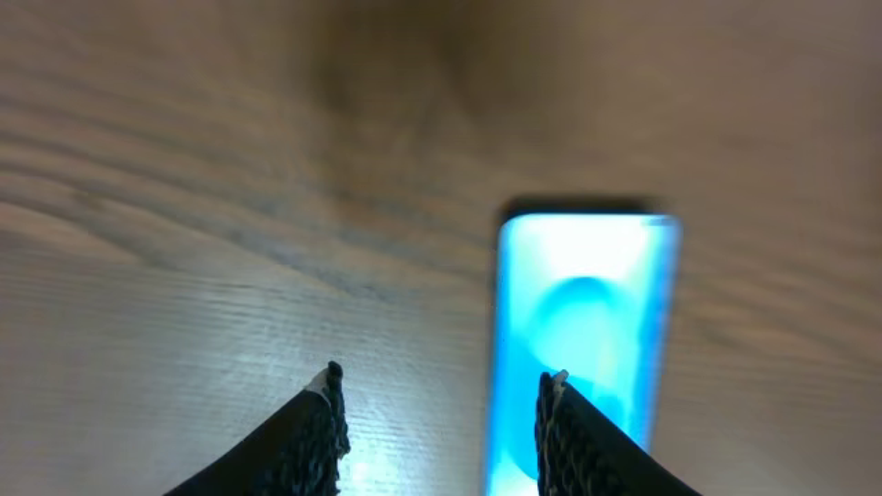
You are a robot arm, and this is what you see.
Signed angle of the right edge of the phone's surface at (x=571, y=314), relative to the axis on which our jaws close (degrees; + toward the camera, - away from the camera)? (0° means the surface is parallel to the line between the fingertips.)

-8

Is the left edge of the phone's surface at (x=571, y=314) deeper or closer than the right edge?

closer

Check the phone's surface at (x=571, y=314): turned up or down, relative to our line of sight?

down

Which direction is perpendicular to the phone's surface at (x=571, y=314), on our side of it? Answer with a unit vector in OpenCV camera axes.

(0.12, 0.20, -0.97)

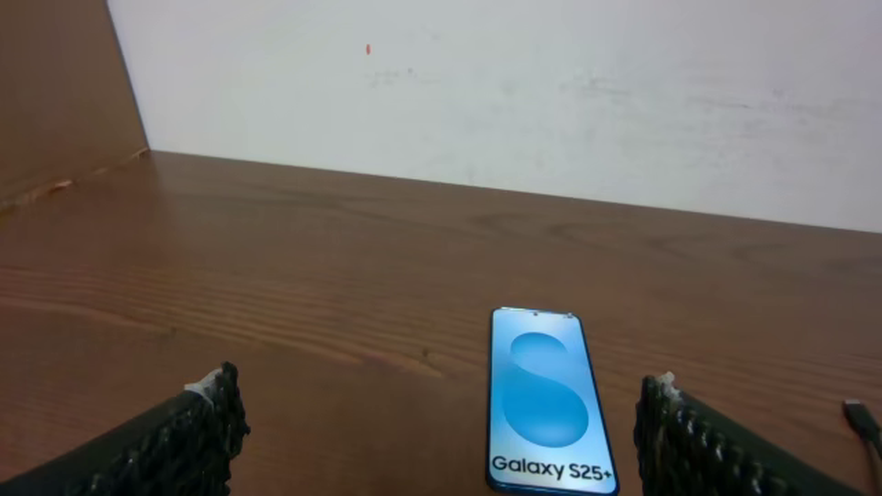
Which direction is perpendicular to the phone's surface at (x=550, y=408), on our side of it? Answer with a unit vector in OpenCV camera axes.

(0.03, -0.85, -0.52)

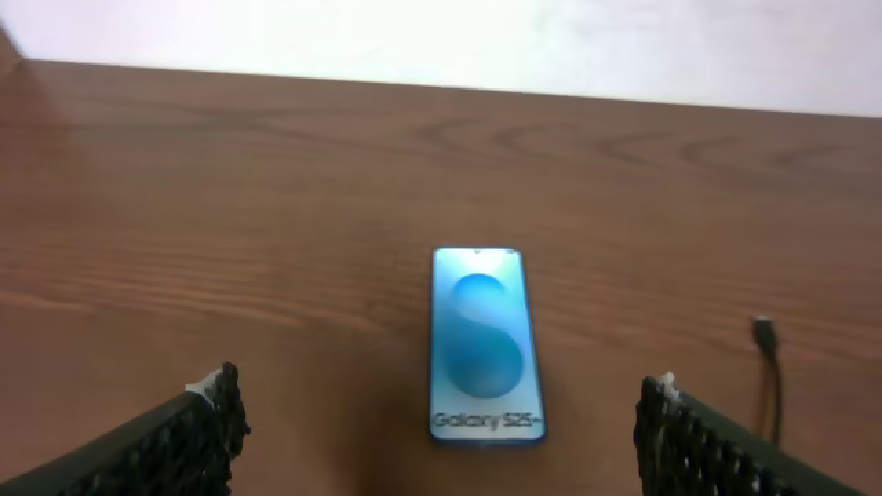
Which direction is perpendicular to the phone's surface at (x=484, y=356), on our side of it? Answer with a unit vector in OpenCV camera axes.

(0.02, -0.65, -0.76)

